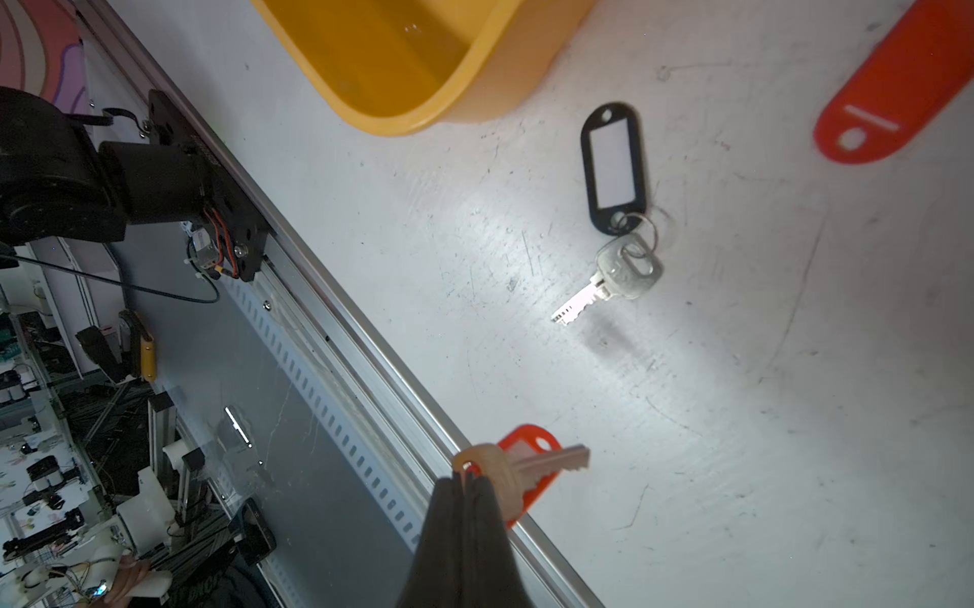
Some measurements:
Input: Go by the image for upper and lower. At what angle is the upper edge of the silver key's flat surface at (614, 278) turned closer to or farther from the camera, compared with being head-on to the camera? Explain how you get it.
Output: Normal (right, down, forward): x=-0.48, y=0.31, z=-0.82
Result: closer by 15°
